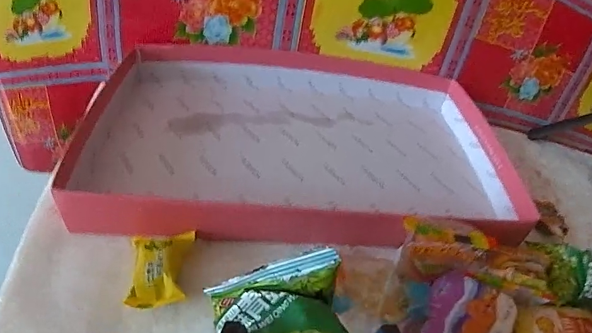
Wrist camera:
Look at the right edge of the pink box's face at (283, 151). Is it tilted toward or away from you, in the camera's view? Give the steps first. Normal (right, down, forward): [0.15, -0.74, -0.65]
Result: Away from me.
